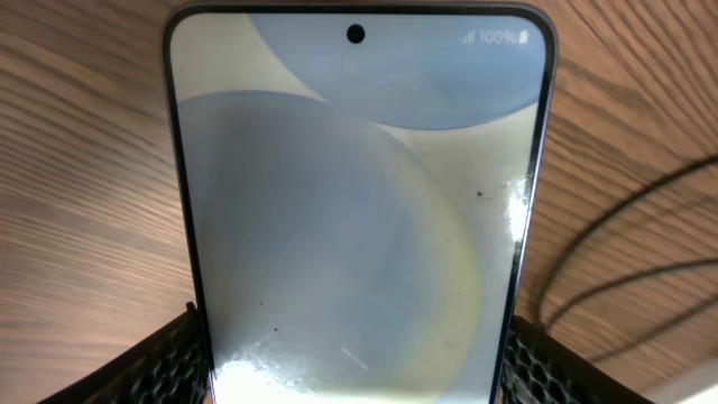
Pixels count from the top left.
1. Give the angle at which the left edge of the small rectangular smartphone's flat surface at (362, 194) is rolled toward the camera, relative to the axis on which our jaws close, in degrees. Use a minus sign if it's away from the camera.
-1
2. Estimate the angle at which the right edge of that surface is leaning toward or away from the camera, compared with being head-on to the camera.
Toward by 1 degree.
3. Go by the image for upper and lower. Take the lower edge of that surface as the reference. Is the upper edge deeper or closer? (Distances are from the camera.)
Closer.
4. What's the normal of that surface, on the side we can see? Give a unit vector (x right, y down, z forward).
[-0.02, 0.32, -0.95]
